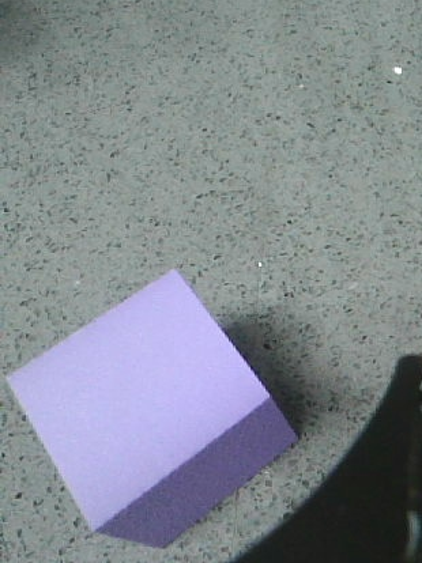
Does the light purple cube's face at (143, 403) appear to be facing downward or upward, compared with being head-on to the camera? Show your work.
Normal (right, down, forward): x=-0.24, y=-0.41, z=-0.88
Result: up
